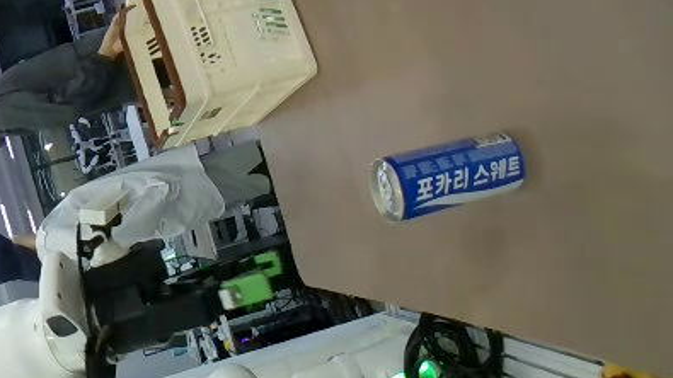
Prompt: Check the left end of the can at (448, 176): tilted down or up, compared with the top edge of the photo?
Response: Down.

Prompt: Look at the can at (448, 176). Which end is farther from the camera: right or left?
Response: The right end.

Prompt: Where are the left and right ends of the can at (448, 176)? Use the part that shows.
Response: (372, 197) and (523, 157)

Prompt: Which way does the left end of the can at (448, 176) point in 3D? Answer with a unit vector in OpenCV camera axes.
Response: (-0.90, 0.26, -0.36)

